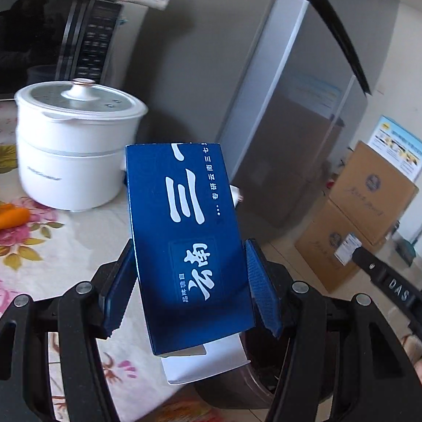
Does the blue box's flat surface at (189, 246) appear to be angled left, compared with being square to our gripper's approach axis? no
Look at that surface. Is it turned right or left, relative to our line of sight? right
